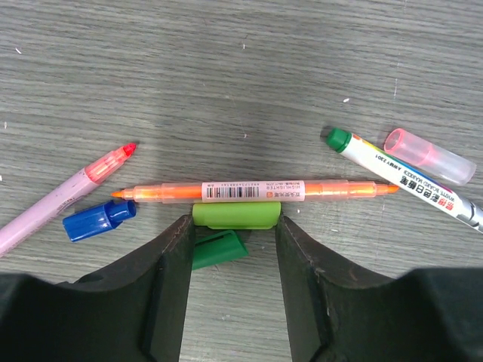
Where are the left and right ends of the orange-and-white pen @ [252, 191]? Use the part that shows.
[112, 193] and [398, 190]
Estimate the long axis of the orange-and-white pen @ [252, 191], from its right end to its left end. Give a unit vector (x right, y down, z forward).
x=-1.00, y=0.01, z=0.01
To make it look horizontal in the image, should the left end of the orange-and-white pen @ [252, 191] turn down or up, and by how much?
Turn it 1° up.
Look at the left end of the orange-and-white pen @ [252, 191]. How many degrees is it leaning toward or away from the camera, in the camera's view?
2° toward the camera.
